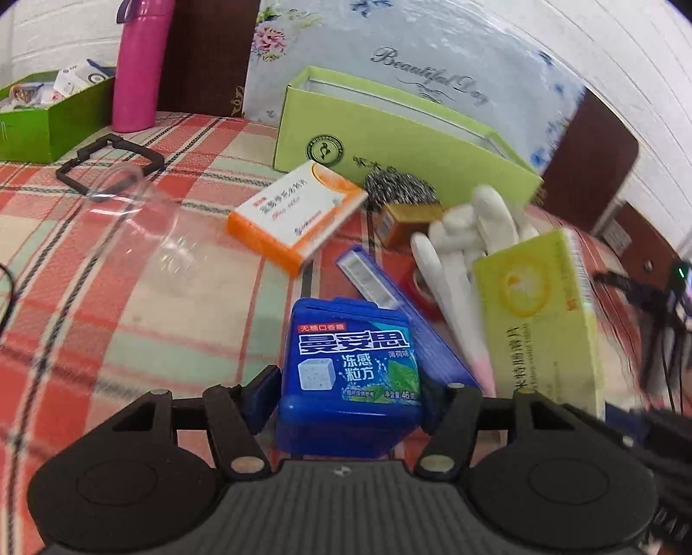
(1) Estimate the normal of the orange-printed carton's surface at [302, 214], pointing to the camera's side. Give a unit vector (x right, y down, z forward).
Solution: (0.35, -0.58, -0.74)
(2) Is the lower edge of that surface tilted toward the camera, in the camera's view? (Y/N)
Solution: Y
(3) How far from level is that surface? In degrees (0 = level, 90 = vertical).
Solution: 6 deg
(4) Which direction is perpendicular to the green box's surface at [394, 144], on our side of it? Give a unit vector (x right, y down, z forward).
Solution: (-0.03, 0.72, -0.70)
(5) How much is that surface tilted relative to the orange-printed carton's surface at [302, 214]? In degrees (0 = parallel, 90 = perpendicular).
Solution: 85 deg
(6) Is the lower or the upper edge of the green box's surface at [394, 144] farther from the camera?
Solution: lower
